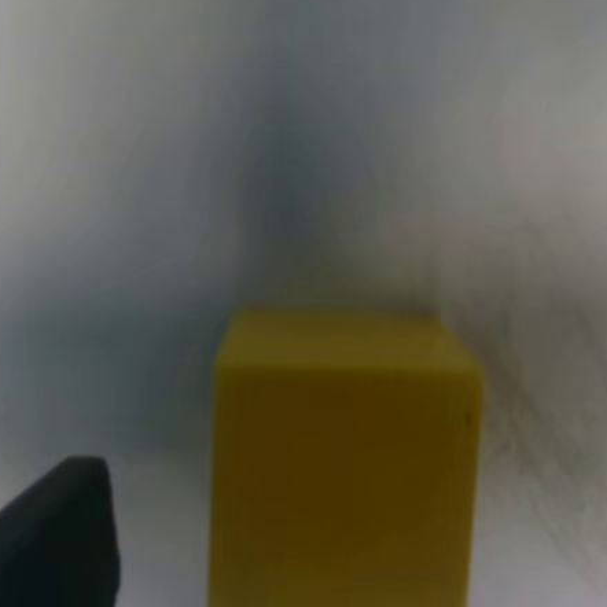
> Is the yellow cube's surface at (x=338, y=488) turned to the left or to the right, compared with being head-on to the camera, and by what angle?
2° to the right
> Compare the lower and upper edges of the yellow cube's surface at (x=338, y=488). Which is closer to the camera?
The upper edge
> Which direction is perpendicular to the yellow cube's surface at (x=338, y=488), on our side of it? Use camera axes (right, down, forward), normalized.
(-0.01, 0.16, -0.99)
